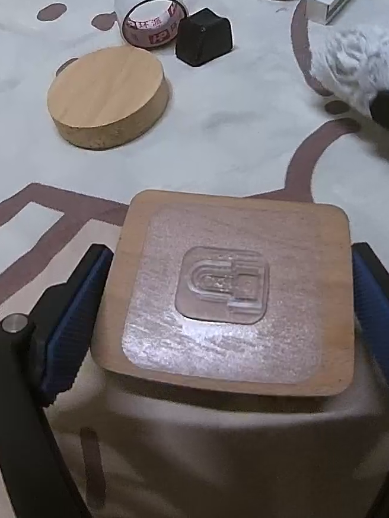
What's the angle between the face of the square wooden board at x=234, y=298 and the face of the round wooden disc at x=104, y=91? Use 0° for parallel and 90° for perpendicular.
3°
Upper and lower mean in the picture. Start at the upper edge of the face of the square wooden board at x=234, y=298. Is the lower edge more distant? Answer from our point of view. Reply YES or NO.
NO
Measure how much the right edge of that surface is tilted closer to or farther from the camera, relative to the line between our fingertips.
closer to the camera by 1°
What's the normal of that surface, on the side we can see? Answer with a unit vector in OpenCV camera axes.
(-0.08, -0.40, -0.91)
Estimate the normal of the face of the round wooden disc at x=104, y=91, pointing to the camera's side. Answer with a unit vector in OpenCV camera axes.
(-0.09, -0.35, -0.93)
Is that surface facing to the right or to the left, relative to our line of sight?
to the left
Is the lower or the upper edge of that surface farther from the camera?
the upper edge
